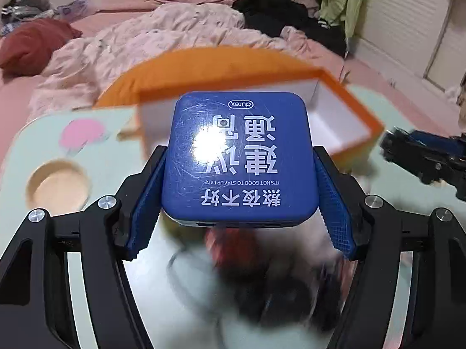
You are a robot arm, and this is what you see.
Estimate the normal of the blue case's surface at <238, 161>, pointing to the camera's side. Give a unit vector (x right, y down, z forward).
x=-0.03, y=-0.38, z=-0.93
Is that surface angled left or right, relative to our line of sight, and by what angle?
1° left
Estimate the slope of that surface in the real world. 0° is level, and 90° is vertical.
15°
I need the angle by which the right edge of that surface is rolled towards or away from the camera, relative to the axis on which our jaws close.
2° towards
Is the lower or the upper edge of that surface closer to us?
lower
